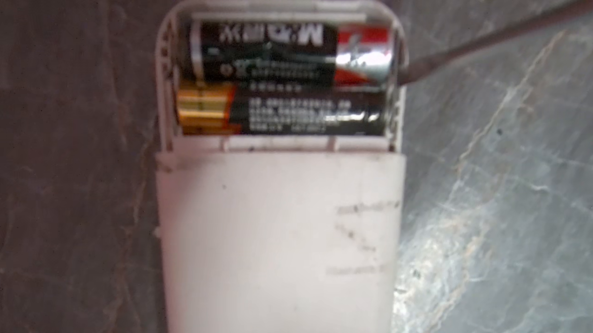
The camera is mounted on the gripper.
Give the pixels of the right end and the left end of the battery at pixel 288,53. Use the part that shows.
395,59 and 181,48
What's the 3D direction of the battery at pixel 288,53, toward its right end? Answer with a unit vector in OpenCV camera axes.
[1.00, 0.04, 0.09]
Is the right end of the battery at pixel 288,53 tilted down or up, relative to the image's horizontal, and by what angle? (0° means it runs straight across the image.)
Down by 3 degrees
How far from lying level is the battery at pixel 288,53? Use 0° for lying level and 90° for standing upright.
2 degrees
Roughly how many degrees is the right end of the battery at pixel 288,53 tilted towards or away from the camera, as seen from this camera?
Away by 3 degrees
